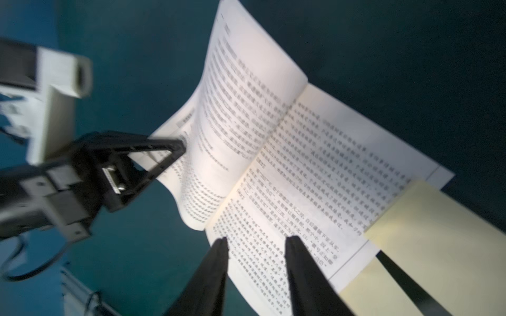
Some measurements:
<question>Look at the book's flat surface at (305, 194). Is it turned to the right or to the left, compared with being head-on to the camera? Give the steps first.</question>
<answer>Normal (right, down, forward): (-0.44, 0.08, -0.89)
Result: Left</answer>
